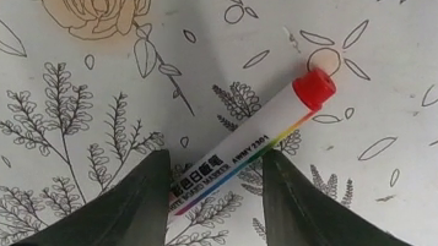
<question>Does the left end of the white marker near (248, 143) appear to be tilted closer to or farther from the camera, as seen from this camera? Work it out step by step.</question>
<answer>Ends: left (166, 208); right (330, 78)
Axis, right to left (right, down, forward): (-0.68, 0.58, 0.46)
Result: Farther from the camera.</answer>
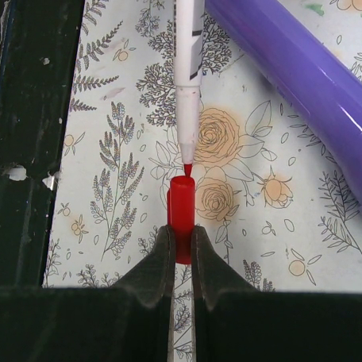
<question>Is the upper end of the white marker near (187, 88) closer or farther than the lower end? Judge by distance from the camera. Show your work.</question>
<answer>Ends: upper (187, 0); lower (187, 163)
Axis, lower to upper (right, down, forward): (-0.01, -0.88, -0.47)
Result: Closer.</answer>
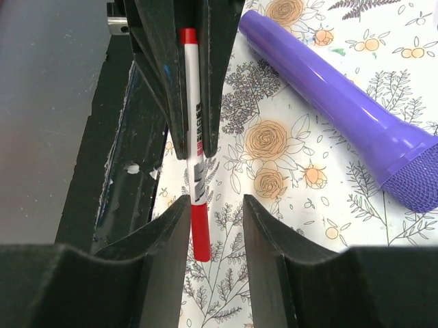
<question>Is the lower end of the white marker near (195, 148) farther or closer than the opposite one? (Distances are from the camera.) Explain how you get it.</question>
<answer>Ends: lower (200, 261); upper (190, 28)
Axis, upper to lower (right, down, forward): (0.02, 0.96, 0.27)
Result: Farther.</answer>
